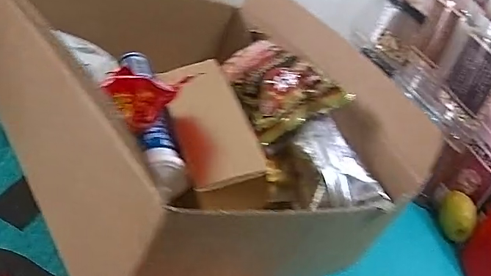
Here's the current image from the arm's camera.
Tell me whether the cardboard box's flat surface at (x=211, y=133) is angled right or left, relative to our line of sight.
Left

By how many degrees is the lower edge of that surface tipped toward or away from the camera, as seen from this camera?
Toward the camera by 34 degrees

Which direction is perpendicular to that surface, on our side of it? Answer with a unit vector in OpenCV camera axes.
[-0.11, -0.54, -0.84]

